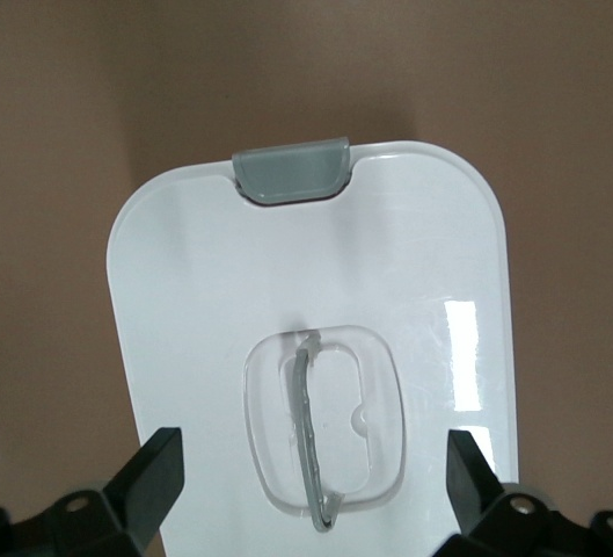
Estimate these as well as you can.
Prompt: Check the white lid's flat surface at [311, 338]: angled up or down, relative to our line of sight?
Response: Down

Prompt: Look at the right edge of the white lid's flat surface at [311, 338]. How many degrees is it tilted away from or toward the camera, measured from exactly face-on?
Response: 3 deg toward

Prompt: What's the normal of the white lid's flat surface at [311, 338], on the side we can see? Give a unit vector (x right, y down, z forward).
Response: x=-0.07, y=0.19, z=-0.98

